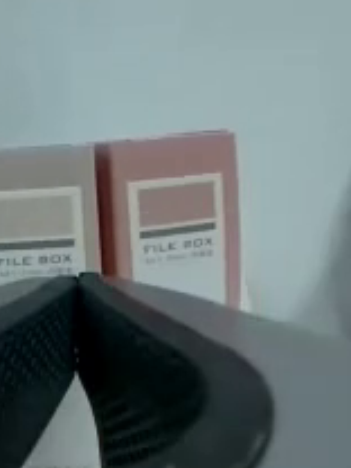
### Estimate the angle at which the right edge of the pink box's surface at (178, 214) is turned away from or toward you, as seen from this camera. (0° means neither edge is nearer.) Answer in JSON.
{"direction": "away", "degrees": 19}

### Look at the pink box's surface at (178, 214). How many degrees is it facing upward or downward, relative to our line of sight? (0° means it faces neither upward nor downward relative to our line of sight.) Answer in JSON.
{"direction": "down", "degrees": 14}

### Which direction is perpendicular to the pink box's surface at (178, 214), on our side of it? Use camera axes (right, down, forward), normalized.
(0.30, 0.29, -0.91)

